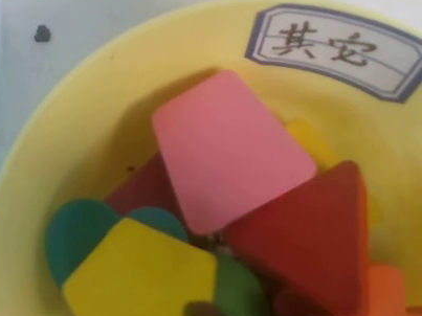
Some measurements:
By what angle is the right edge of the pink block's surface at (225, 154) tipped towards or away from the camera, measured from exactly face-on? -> 7° away
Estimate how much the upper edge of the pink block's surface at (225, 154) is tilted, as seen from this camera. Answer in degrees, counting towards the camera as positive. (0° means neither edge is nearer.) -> -7
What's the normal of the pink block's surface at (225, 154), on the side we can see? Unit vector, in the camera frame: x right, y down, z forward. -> x=0.11, y=-0.12, z=-0.99
